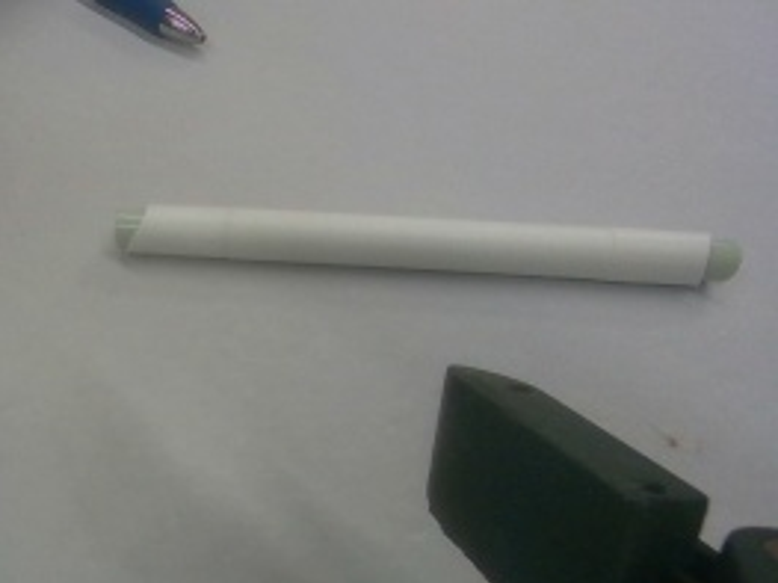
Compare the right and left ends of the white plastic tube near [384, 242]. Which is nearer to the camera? the left end
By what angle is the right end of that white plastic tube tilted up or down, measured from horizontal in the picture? 3 deg down
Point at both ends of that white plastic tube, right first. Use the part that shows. [740, 261] and [116, 229]
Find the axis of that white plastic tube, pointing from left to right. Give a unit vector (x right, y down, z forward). x=0.97, y=0.08, z=0.23
